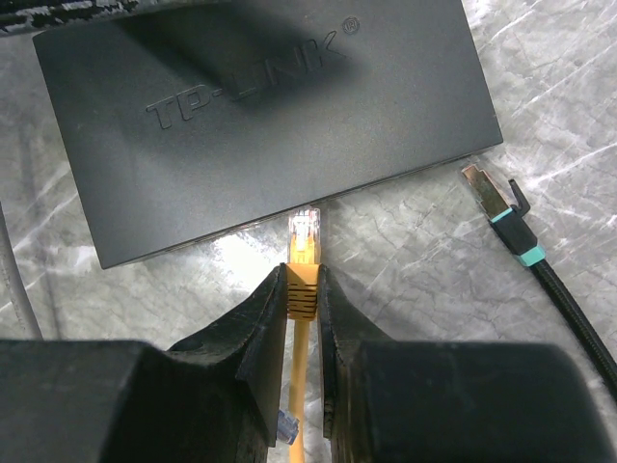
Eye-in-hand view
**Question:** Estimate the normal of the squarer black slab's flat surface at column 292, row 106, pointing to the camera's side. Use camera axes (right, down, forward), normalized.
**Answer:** x=-0.16, y=0.07, z=-0.98

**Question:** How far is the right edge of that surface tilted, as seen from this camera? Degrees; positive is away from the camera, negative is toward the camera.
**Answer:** -12

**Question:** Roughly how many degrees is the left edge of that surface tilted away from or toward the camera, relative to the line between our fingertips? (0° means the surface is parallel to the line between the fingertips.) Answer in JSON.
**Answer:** {"direction": "away", "degrees": 7}

